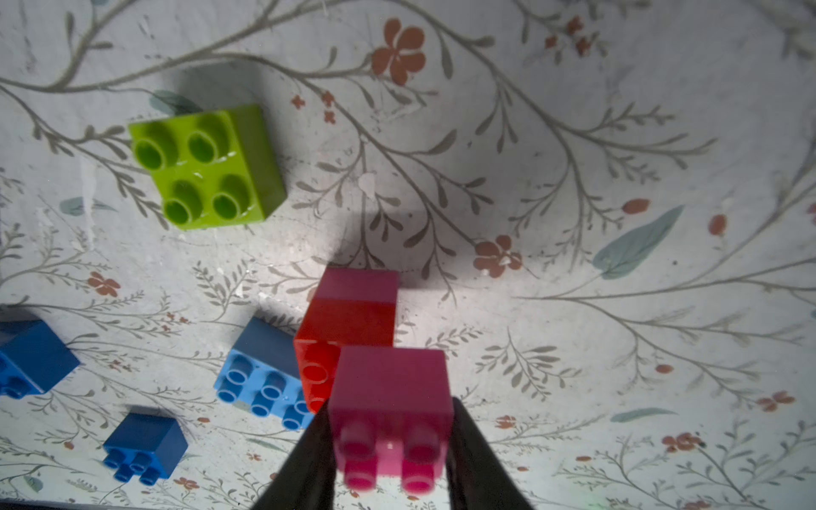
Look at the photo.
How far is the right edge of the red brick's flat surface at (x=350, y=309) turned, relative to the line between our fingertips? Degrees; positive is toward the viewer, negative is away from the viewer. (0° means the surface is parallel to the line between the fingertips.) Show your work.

Normal (right, down, forward): [0.08, -0.78, -0.62]
Line between the fingertips: [1.00, 0.01, 0.03]
Result: -3

